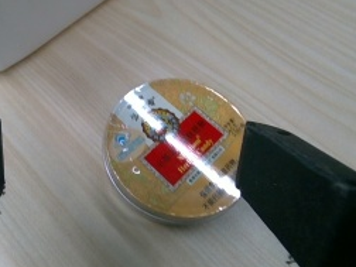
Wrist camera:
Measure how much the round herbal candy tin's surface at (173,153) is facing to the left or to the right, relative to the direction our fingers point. 0°
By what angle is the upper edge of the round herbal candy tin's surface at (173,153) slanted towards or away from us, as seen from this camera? Away by 21°
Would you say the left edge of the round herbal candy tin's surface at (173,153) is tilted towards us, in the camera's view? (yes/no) Yes
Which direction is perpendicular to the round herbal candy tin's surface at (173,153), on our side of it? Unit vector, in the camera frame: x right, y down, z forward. x=0.26, y=-0.40, z=-0.88
